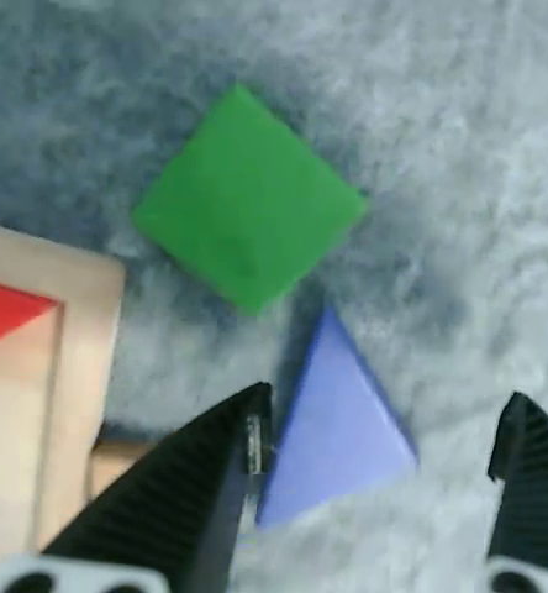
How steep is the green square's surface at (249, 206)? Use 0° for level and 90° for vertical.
2 deg

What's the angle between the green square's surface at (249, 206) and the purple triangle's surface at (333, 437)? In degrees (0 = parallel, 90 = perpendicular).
1 deg

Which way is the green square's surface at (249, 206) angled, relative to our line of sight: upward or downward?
Down

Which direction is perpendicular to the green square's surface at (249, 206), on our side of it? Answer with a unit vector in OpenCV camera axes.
(-0.07, 0.33, -0.94)

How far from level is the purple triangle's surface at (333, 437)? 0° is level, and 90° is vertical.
1 deg

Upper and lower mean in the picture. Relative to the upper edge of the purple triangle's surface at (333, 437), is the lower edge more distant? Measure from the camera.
Yes

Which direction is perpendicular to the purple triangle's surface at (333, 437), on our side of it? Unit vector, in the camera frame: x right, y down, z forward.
(-0.07, 0.35, -0.93)

